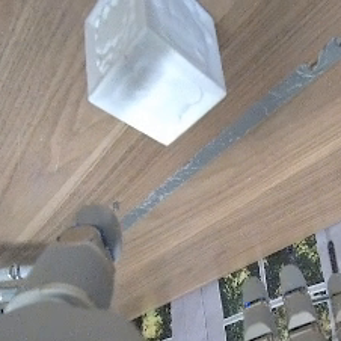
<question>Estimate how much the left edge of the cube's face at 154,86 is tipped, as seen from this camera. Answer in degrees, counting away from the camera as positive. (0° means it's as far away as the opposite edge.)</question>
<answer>0</answer>
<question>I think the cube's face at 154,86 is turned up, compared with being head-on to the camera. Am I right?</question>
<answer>No.</answer>
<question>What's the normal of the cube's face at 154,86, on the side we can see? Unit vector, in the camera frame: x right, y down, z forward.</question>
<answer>x=0.04, y=0.80, z=-0.59</answer>
